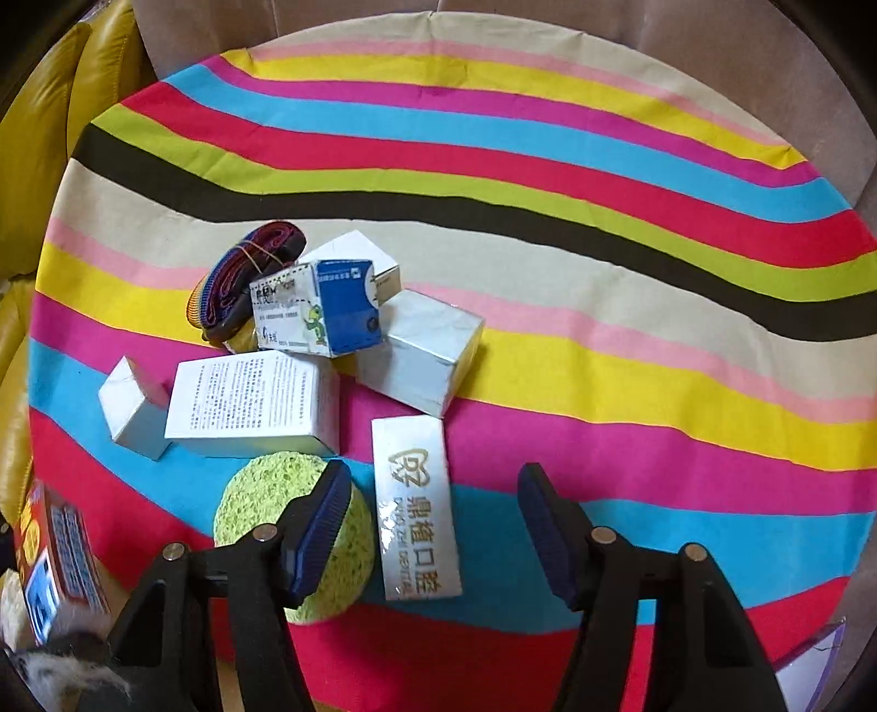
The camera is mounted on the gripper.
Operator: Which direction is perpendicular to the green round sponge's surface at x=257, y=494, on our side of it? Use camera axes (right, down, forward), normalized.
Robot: (0.02, -0.47, -0.88)
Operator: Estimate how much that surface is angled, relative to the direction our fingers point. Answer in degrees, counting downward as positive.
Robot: -39
